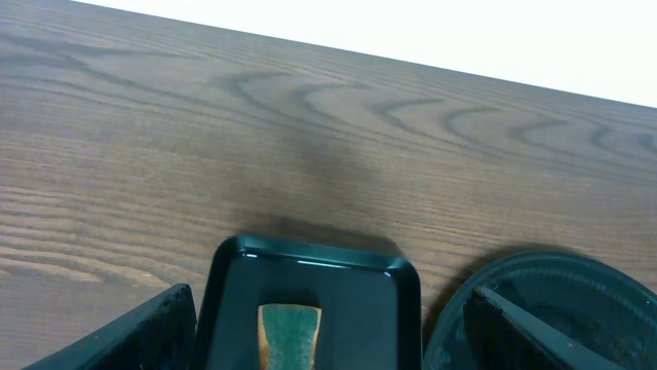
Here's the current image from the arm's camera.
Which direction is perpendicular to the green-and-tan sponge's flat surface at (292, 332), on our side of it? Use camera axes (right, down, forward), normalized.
(0.16, -0.44, -0.88)

